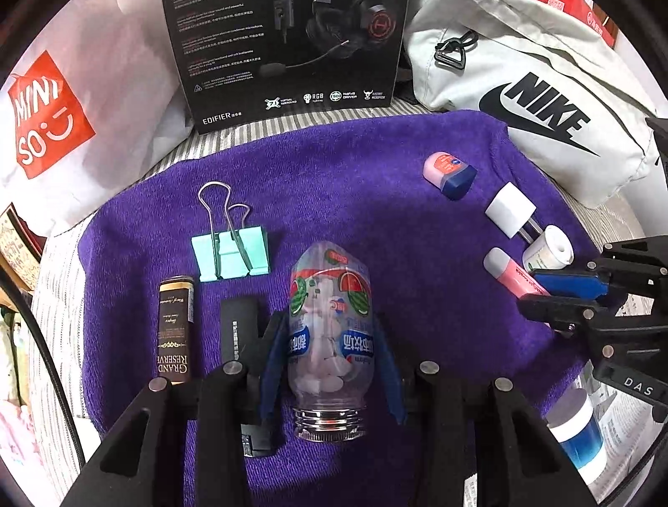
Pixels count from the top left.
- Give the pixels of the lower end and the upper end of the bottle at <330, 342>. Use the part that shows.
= <333, 442> and <328, 241>
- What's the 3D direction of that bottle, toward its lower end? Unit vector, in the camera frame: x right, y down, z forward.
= (0.03, 0.91, -0.41)
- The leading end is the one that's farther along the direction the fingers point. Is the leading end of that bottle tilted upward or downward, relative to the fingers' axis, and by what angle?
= Up by 51 degrees
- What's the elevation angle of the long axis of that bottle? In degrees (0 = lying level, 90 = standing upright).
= 5 degrees
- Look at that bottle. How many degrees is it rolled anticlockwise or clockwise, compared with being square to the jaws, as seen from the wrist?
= Anticlockwise by 2 degrees
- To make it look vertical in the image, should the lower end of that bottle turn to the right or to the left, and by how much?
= Turn it left by 1 degree
